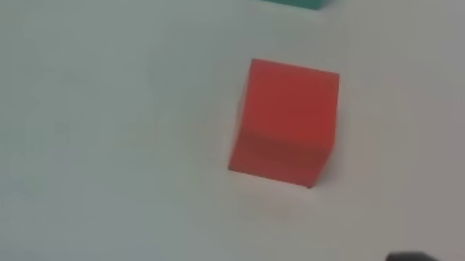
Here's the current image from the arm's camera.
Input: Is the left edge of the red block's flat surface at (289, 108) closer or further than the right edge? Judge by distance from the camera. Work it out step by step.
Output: Normal (right, down, forward): [0.13, -0.51, -0.85]
Result: Closer
